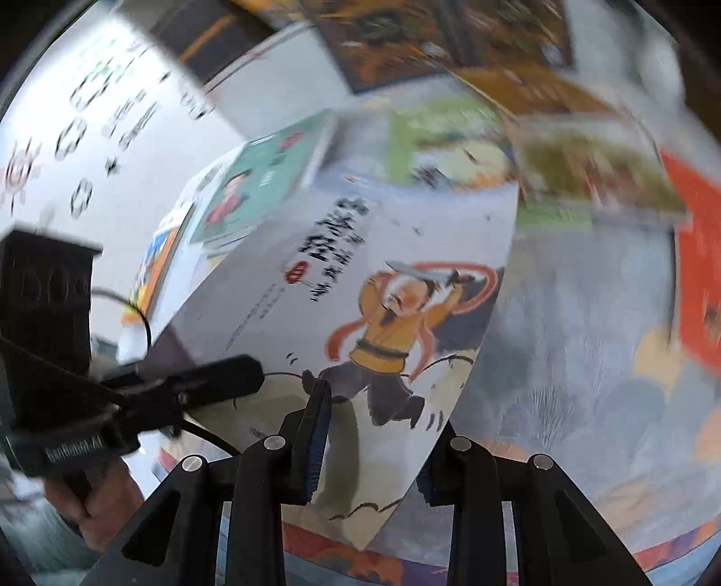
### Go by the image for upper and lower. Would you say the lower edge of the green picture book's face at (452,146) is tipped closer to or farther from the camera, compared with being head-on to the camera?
closer

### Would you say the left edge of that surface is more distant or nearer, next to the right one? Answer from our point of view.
more distant

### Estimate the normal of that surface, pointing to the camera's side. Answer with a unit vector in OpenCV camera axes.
x=-0.48, y=-0.42, z=-0.77

